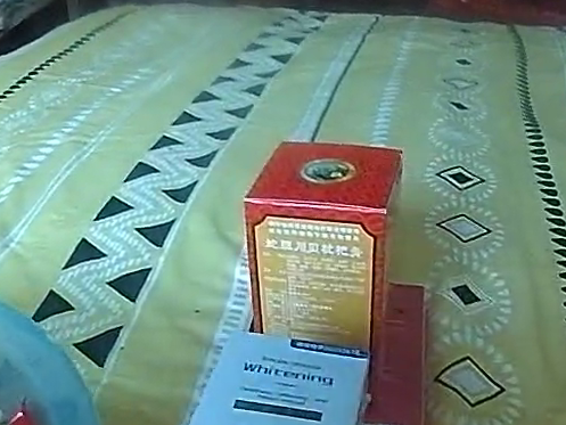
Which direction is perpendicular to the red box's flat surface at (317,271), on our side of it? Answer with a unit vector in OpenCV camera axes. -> (-0.21, 0.46, -0.86)
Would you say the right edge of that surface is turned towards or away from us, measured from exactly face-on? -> towards us
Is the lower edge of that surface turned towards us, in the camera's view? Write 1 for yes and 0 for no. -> 0
